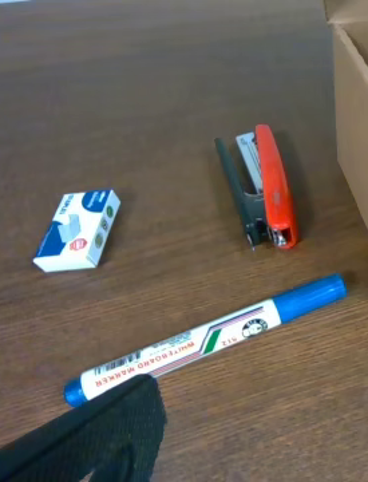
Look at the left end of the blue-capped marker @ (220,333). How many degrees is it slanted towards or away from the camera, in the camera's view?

Away by 4°

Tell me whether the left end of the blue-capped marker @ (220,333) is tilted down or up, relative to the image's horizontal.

Down

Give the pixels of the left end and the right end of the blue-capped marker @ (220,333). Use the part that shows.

(64,394) and (344,285)

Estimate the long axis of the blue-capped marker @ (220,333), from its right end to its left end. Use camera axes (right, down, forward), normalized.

(-0.94, 0.33, 0.07)

